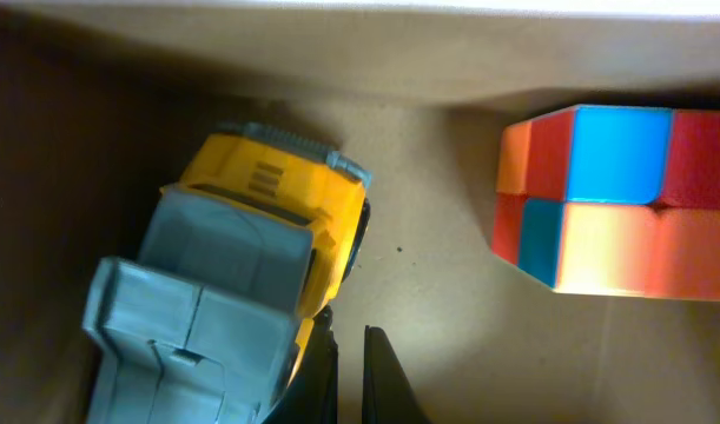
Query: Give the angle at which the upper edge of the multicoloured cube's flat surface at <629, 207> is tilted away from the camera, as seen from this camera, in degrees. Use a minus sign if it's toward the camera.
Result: -6
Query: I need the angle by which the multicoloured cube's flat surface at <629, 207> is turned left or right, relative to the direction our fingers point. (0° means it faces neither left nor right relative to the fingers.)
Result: 4° left
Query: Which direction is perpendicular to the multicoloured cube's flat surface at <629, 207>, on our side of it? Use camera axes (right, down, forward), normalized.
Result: (-0.03, 0.10, -0.99)
